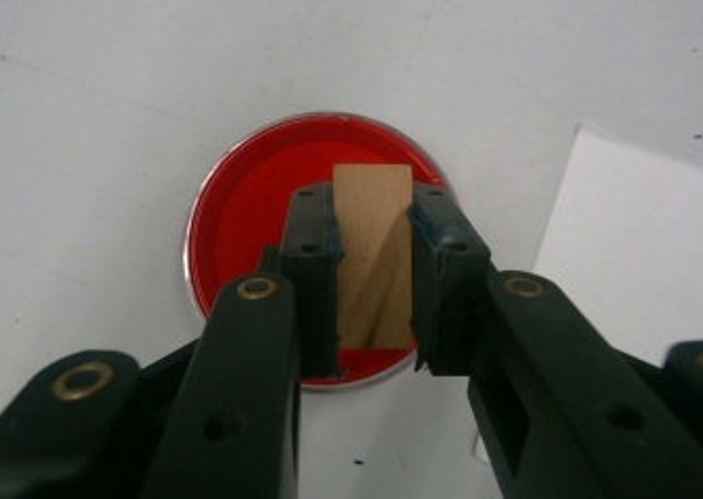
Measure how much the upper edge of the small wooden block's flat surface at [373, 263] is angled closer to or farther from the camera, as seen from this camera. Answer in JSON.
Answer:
{"direction": "closer", "degrees": 10}
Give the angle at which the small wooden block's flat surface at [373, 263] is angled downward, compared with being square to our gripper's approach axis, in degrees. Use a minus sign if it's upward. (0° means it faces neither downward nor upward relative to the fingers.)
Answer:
-10
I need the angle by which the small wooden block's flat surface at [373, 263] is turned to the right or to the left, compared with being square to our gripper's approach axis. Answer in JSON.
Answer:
{"direction": "right", "degrees": 1}
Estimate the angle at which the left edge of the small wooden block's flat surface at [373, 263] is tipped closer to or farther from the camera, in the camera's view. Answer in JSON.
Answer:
{"direction": "closer", "degrees": 4}
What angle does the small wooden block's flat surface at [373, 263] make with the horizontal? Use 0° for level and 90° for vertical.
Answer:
16 degrees
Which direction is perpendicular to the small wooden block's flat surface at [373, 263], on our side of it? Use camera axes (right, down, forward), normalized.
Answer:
[0.03, 0.14, -0.99]
